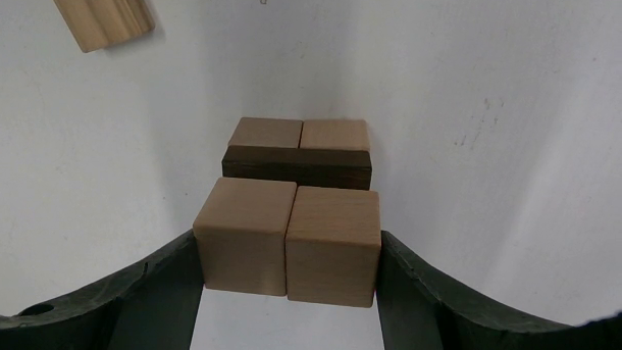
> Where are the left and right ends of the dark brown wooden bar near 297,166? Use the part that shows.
222,161 and 371,172
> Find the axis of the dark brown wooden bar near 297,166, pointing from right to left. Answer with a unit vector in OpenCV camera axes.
x=-1.00, y=-0.08, z=0.03
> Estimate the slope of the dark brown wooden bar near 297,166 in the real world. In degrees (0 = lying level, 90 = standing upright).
1 degree.
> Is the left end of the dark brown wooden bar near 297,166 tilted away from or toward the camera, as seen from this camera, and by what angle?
4 degrees away.
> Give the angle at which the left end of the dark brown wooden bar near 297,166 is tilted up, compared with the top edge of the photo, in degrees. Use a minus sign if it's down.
4
